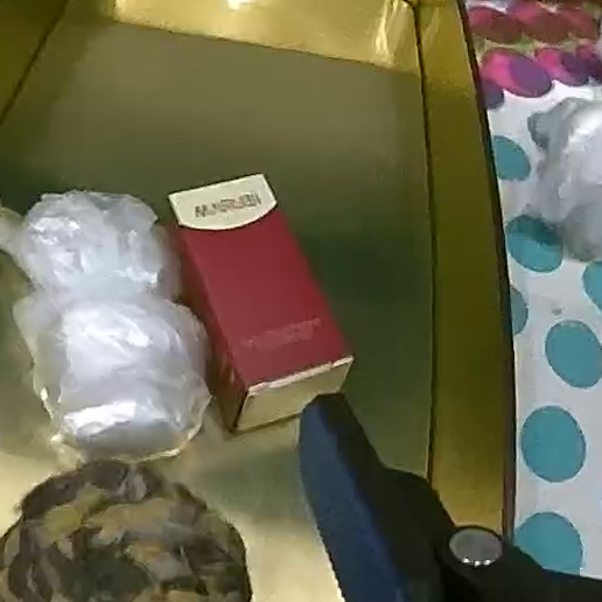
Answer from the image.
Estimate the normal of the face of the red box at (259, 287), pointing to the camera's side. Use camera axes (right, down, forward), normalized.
[0.17, -0.50, -0.85]
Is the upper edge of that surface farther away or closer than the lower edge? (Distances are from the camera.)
farther away
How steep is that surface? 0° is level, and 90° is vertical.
2°
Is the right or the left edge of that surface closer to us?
left
